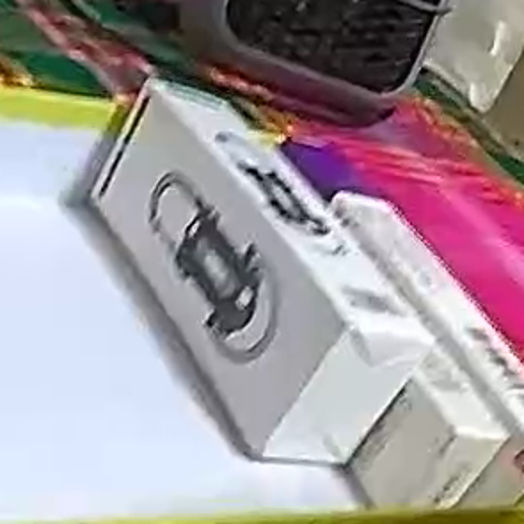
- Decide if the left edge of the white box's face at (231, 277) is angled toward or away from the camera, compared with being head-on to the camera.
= away
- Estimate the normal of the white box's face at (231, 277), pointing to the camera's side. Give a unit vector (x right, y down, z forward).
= x=-0.73, y=-0.15, z=-0.66
